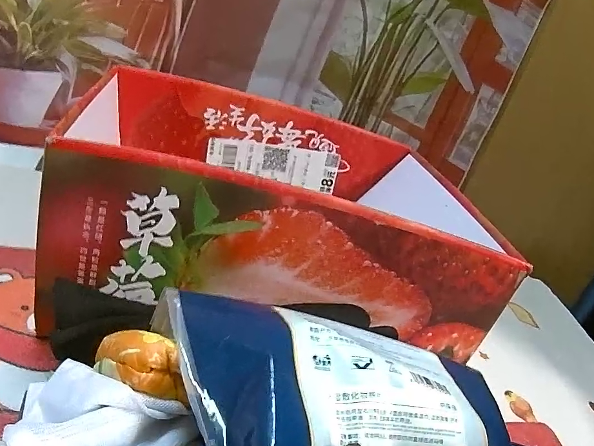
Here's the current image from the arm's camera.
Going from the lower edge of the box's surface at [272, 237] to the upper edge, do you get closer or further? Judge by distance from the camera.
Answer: closer
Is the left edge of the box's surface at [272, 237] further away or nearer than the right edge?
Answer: nearer
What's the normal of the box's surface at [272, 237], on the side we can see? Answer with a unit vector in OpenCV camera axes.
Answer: (0.17, 0.45, -0.88)
